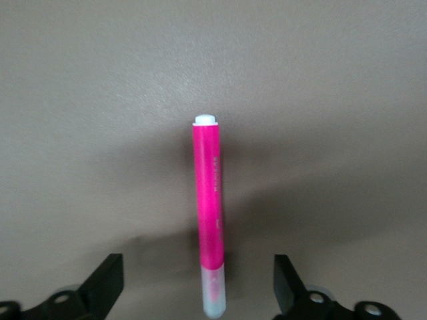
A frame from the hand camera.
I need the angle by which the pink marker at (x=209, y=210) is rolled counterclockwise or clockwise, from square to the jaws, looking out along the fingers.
1° counterclockwise
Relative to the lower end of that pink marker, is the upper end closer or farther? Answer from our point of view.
closer
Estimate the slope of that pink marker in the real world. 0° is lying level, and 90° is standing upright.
3°
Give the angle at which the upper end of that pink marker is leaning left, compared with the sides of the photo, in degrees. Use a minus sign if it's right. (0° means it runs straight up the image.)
3
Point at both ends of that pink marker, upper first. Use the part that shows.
(x=205, y=114) and (x=214, y=318)
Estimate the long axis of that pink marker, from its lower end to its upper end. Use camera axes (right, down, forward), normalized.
(-0.04, -0.98, -0.22)
